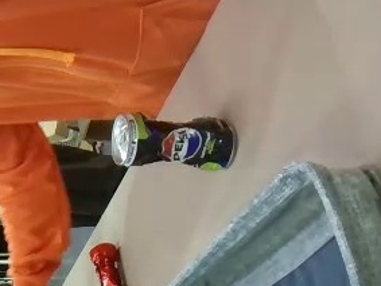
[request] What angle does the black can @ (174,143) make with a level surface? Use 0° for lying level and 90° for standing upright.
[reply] 87 degrees
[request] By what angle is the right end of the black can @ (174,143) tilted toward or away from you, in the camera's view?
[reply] Away from me by 29 degrees
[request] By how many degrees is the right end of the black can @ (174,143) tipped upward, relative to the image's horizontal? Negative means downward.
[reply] -4
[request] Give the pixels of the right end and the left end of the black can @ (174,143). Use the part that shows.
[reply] (236,148) and (112,140)
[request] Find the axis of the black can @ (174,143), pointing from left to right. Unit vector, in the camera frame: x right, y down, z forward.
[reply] [0.87, 0.05, 0.50]
